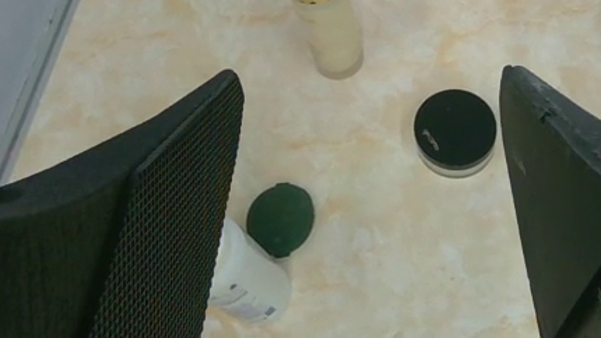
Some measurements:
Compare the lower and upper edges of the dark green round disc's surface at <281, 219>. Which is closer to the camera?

the lower edge

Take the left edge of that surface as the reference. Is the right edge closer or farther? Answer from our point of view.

closer

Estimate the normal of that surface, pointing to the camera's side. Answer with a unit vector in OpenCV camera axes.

(-0.22, -0.32, -0.92)

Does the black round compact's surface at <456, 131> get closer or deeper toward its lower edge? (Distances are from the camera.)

closer

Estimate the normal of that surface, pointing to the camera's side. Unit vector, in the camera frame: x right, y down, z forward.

(-0.23, -0.31, -0.92)

